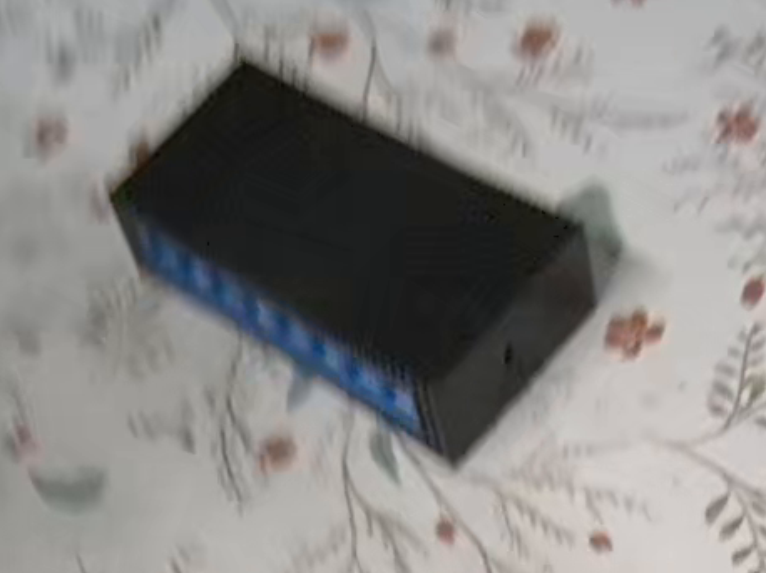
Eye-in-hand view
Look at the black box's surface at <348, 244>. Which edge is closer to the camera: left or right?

Right.

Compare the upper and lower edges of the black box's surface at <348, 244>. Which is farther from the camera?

Upper.

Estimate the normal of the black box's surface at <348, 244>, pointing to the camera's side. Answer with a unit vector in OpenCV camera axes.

(-0.25, -0.73, -0.64)

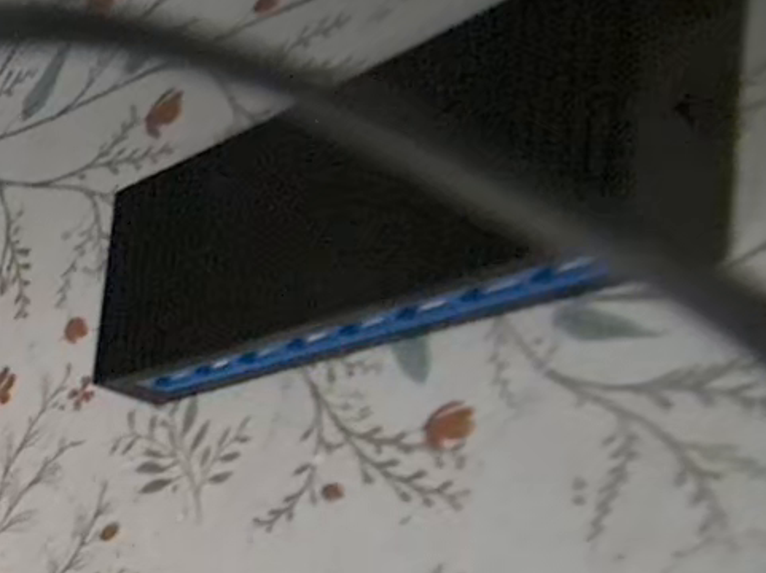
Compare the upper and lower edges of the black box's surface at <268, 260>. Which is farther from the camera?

Upper.

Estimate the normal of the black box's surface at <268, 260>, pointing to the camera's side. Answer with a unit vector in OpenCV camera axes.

(-0.62, -0.29, -0.73)

